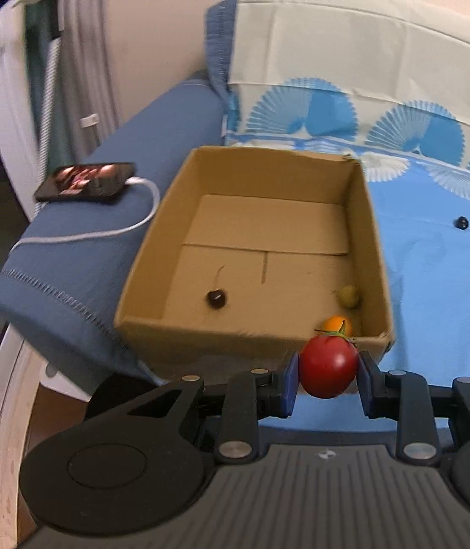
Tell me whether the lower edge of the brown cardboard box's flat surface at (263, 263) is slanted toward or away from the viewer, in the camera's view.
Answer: toward
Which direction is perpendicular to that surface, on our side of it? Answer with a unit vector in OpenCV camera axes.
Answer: x=-0.08, y=-0.61, z=-0.79
